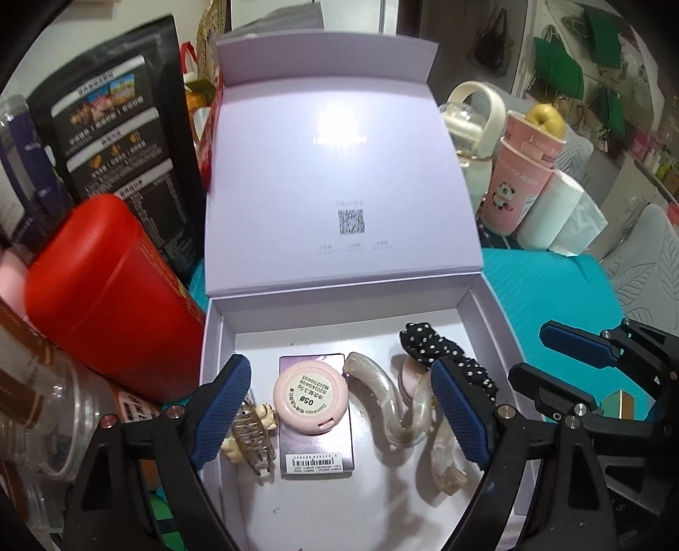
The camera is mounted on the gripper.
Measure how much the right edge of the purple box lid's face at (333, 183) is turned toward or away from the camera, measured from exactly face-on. 5 degrees away from the camera
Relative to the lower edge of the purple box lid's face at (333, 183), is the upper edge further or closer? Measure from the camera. further
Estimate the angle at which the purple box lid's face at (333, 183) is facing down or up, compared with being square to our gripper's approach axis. 21 degrees up
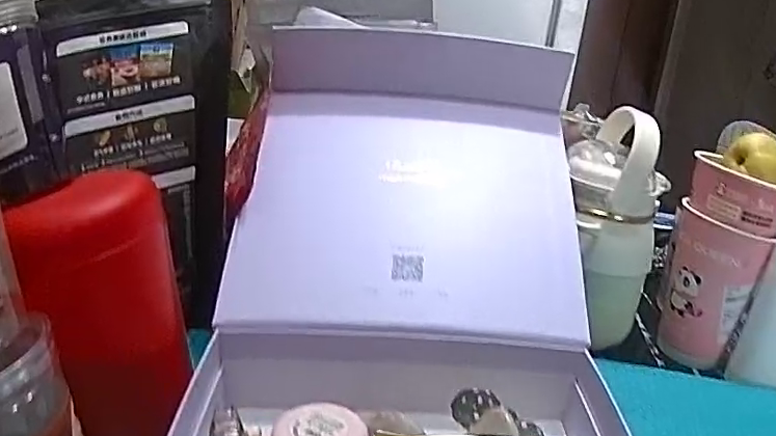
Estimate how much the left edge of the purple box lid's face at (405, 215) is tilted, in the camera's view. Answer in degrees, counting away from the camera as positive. -6
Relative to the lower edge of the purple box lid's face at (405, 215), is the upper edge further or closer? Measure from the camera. further
